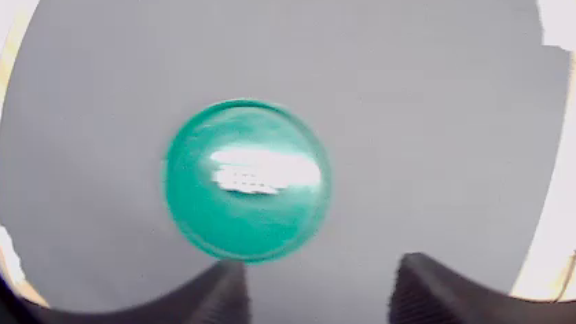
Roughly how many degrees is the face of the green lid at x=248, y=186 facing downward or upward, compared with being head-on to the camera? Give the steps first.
Normal (right, down, forward): (0.00, -0.07, -1.00)
Result: 0°
